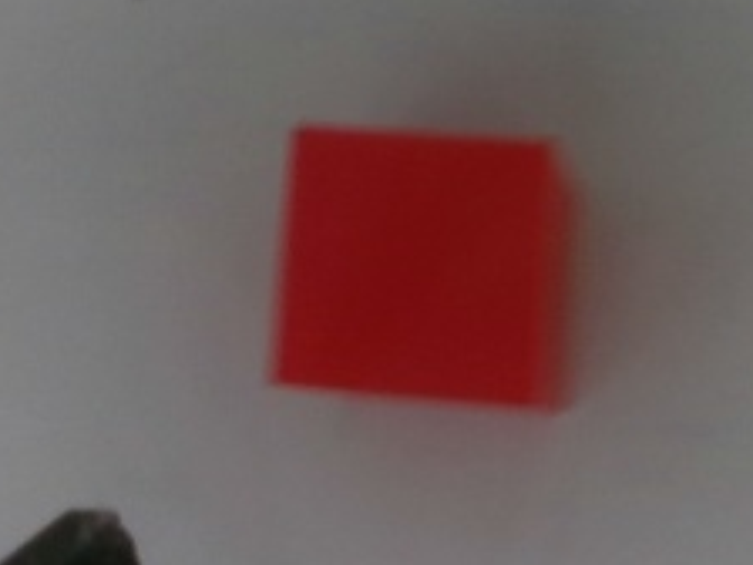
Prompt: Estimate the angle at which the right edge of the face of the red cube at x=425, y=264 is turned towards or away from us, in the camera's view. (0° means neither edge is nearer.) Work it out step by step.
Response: Normal (right, down, forward): (-0.18, 0.04, -0.98)
Result: Towards us by 9°

